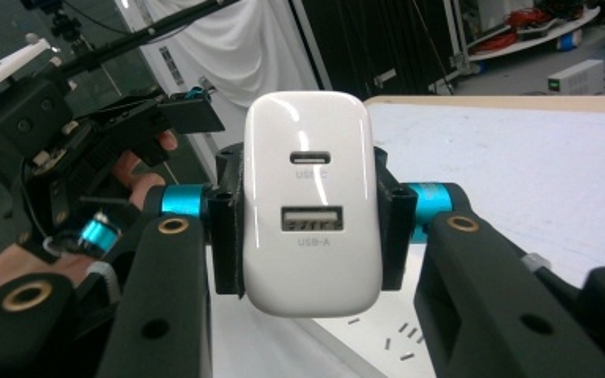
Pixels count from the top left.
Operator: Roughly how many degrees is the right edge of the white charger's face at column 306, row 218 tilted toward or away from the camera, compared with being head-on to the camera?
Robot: 2 degrees away
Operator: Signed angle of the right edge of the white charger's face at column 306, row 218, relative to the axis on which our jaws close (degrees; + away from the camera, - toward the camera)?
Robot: -5
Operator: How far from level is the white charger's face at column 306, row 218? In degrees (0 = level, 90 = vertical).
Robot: 57 degrees
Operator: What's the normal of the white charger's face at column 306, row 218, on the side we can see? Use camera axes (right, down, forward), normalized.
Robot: x=0.02, y=-0.16, z=-0.99
